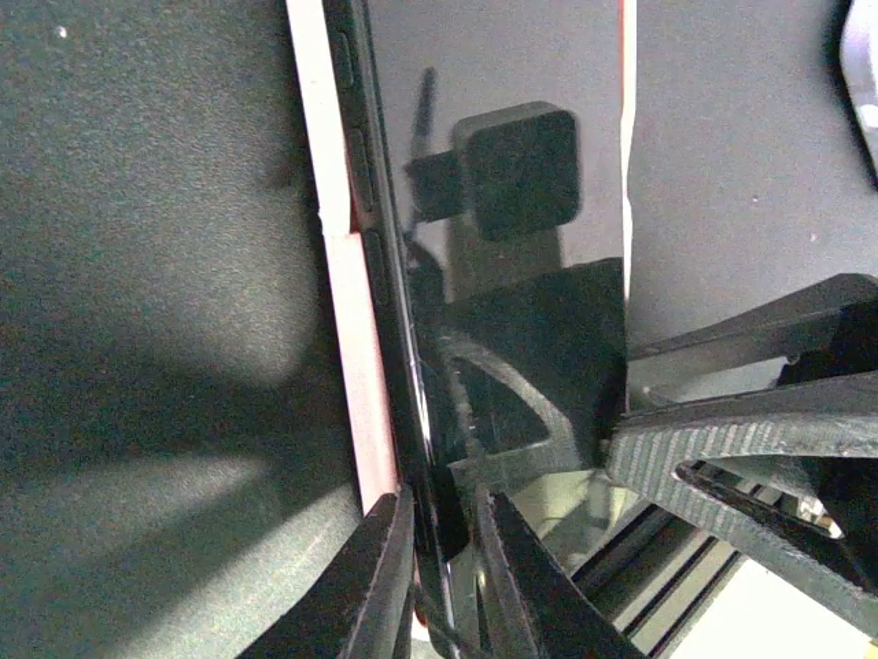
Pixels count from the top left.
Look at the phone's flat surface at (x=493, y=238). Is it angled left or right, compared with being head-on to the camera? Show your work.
Normal (right, down, forward): [0.65, 0.13, -0.74]
Result: right
